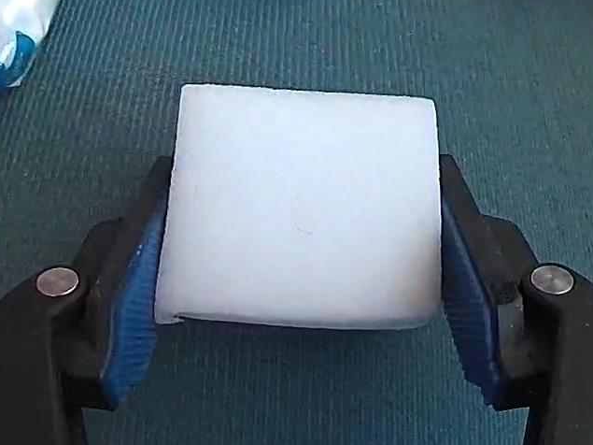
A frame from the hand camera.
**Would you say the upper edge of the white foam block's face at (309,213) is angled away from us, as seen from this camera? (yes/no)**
Yes

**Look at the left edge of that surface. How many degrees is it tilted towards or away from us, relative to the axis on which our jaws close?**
2 deg towards us

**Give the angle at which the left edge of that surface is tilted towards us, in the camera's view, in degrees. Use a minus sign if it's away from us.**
3

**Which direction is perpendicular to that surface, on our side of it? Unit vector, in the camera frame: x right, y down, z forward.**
[0.03, -0.25, -0.97]

